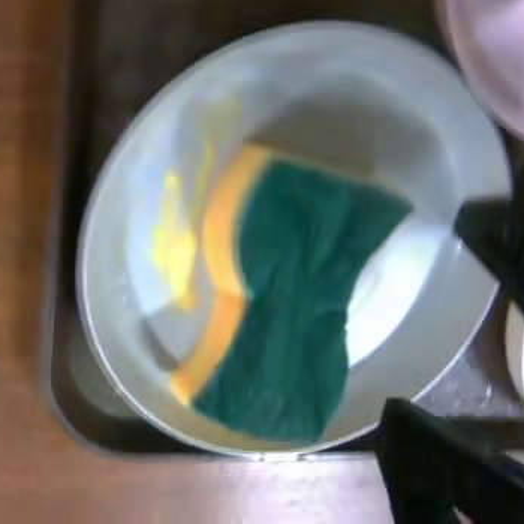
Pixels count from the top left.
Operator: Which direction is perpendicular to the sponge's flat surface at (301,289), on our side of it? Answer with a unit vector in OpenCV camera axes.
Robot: [0.32, 0.31, -0.89]
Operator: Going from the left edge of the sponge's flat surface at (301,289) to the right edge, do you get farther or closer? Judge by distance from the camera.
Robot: Farther
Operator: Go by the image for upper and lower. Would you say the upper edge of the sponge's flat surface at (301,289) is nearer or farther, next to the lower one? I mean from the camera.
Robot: Nearer
